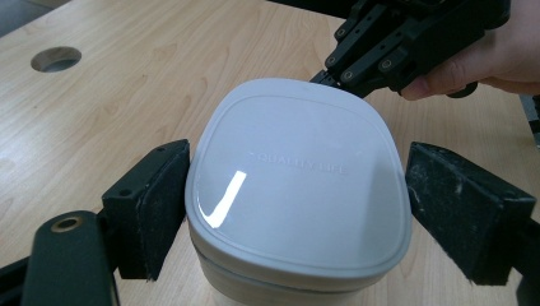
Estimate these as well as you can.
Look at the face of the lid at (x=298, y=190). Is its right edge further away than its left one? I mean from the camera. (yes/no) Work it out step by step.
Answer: Normal (right, down, forward): x=0.07, y=-0.53, z=-0.84
Result: yes
